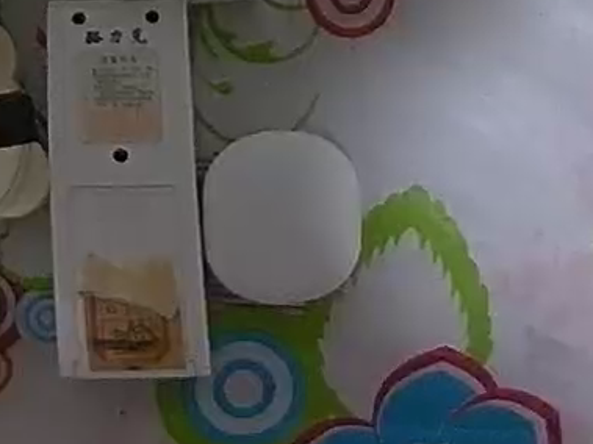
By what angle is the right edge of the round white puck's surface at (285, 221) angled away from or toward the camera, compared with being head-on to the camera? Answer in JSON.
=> {"direction": "none", "degrees": 0}
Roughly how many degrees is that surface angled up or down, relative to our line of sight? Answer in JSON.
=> {"direction": "up", "degrees": 2}
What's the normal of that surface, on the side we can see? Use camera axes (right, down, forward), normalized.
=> (0.02, -0.03, -1.00)
